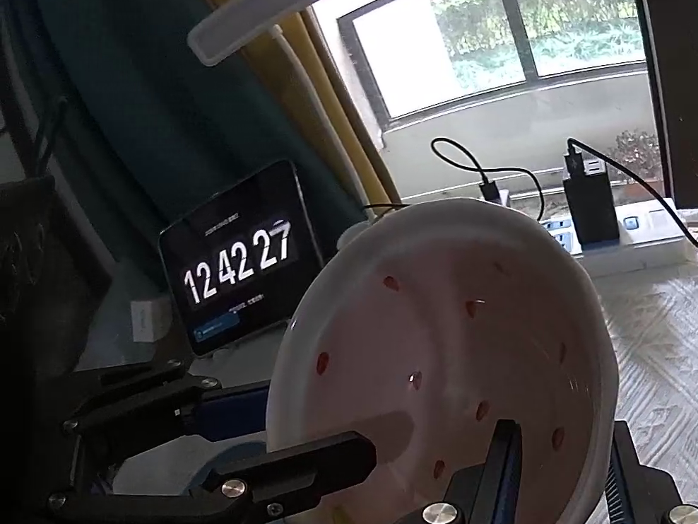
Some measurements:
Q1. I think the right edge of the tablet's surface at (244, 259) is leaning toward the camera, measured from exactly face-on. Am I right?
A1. yes

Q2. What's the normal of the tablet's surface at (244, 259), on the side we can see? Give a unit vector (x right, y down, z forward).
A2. x=-0.35, y=0.11, z=-0.93

